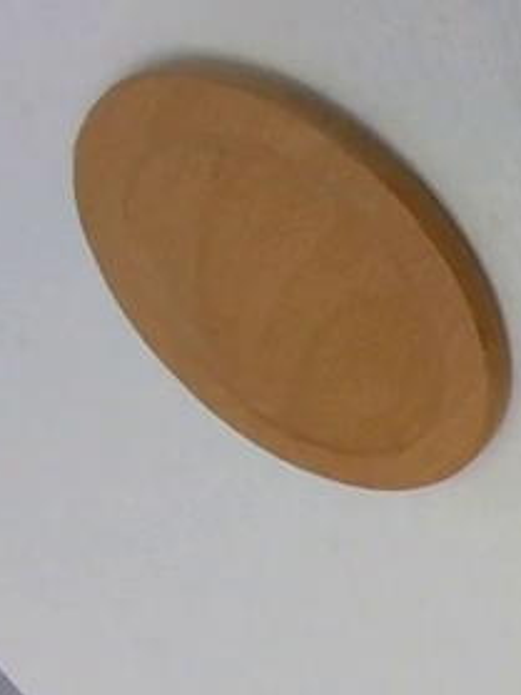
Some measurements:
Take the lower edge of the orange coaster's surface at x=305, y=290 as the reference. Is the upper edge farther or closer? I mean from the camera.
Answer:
closer
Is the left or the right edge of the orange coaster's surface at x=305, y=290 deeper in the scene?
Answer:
the left edge
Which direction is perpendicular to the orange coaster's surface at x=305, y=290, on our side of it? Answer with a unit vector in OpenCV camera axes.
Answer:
[-0.63, 0.50, -0.60]
